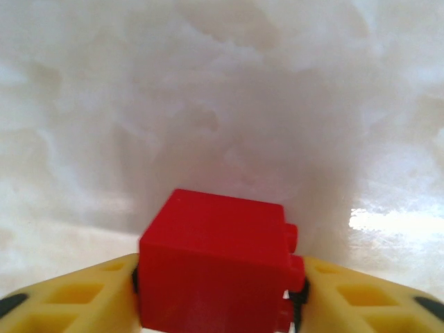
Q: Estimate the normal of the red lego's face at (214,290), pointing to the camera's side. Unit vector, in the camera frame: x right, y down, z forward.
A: x=-0.12, y=0.30, z=-0.95
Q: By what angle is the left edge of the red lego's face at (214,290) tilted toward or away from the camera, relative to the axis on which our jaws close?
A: away by 7 degrees
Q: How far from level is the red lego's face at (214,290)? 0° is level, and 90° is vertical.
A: 3 degrees
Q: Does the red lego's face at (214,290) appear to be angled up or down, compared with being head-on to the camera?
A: down
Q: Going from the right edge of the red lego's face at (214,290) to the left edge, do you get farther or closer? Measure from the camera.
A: farther
